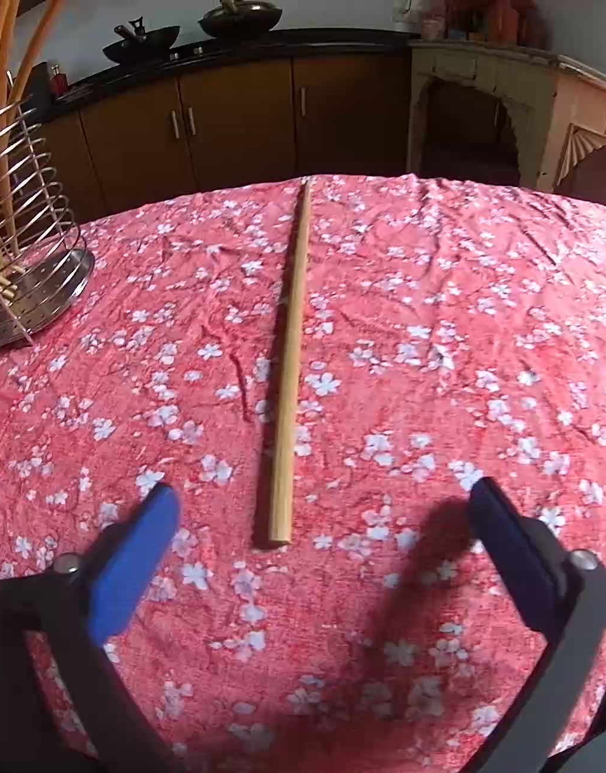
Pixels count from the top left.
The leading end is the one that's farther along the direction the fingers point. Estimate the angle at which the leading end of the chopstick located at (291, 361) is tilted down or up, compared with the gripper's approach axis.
up by 39 degrees
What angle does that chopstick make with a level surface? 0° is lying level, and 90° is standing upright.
0 degrees
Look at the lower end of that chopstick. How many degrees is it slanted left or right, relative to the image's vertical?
left by 5 degrees
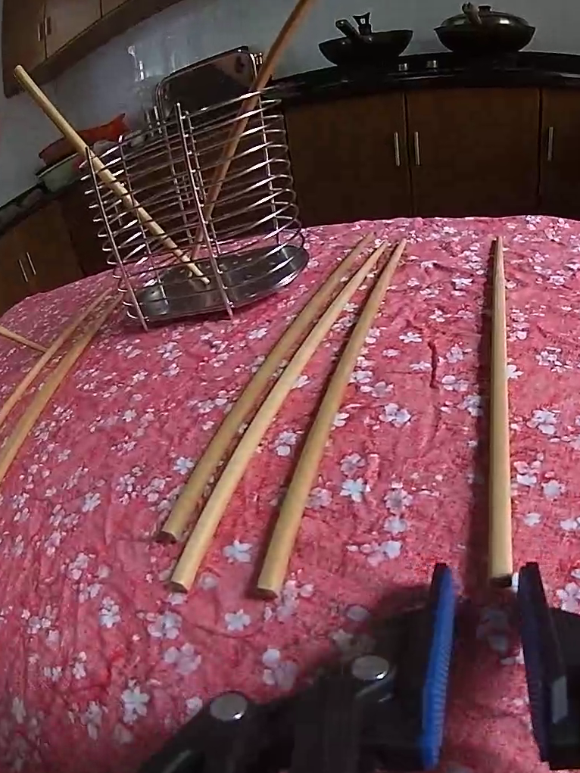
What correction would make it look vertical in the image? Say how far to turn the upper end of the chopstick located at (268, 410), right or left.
turn it left by 31 degrees
